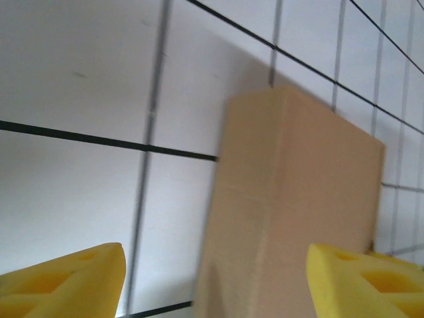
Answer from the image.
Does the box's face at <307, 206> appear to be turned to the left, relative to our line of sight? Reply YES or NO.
NO

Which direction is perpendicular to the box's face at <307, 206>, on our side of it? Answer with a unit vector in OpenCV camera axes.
[0.60, 0.05, -0.80]

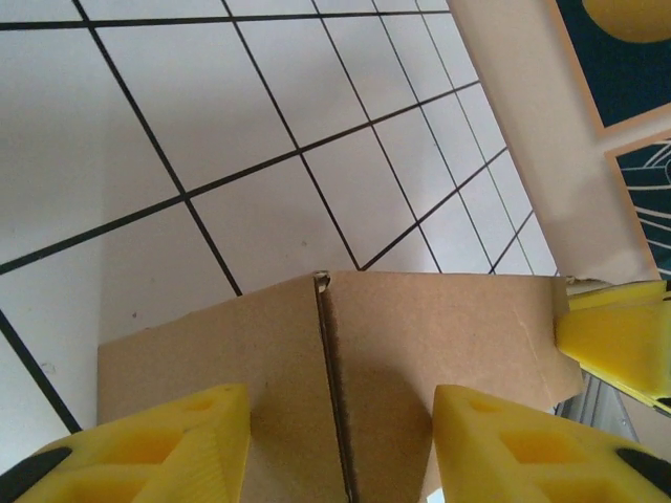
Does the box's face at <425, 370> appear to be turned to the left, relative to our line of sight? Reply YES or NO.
NO

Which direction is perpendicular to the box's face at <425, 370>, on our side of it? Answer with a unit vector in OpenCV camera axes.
[0.69, -0.22, -0.69]

